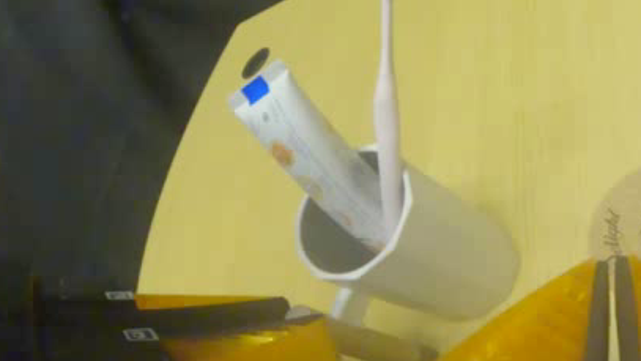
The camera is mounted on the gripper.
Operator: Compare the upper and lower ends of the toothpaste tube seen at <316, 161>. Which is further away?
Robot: The lower end.
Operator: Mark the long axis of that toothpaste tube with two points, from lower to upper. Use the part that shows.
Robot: <392, 239> and <248, 77>
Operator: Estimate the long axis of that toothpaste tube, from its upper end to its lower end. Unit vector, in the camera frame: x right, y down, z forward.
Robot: [0.60, 0.70, 0.39]
